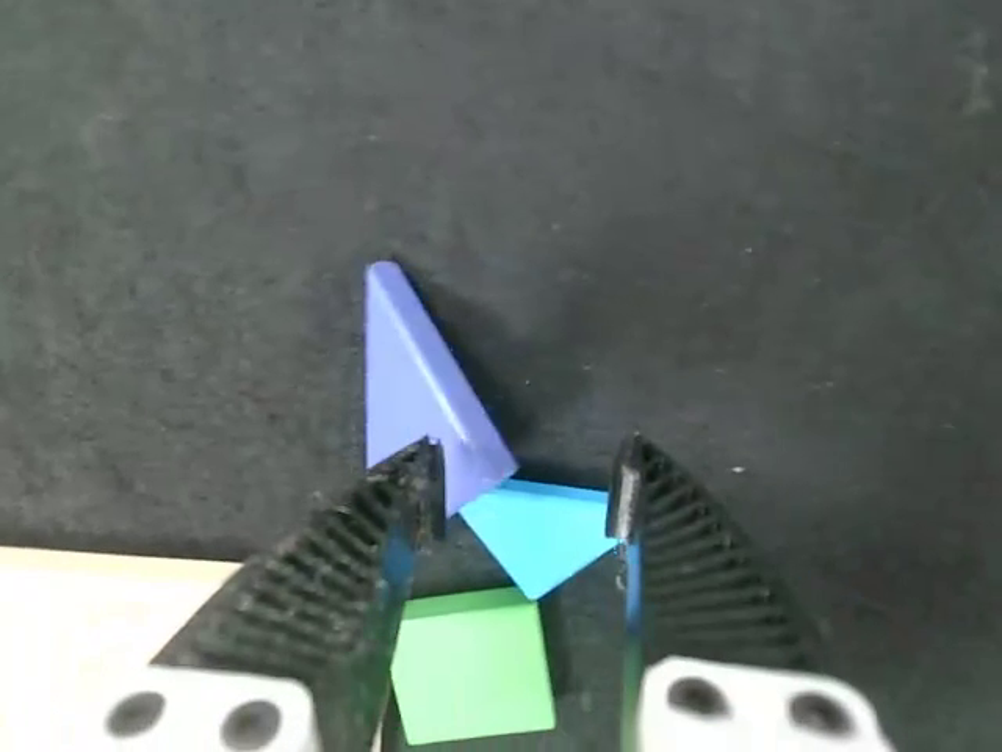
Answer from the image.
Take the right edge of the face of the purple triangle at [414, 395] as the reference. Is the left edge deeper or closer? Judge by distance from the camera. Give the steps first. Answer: Normal (right, down, forward): [-0.46, 0.33, -0.82]
Result: Deeper.
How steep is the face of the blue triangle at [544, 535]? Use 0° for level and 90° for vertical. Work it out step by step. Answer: Normal (right, down, forward): [-0.04, 0.30, -0.95]
Up: [-0.03, 0.33, -0.95]
Result: 2°.
